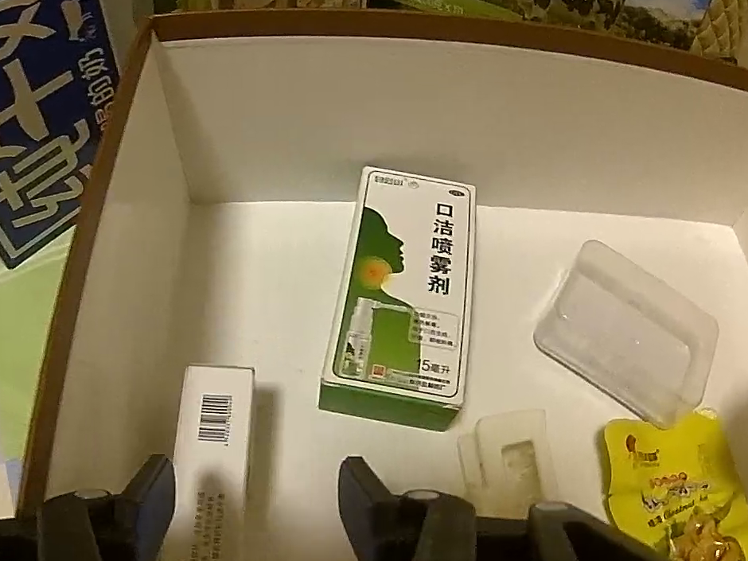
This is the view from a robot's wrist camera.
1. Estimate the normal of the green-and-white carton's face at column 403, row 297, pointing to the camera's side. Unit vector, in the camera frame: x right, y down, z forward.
(0.11, -0.53, -0.84)
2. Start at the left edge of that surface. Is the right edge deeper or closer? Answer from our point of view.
Deeper
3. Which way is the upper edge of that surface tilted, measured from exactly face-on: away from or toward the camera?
Away
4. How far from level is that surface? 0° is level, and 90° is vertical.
0°
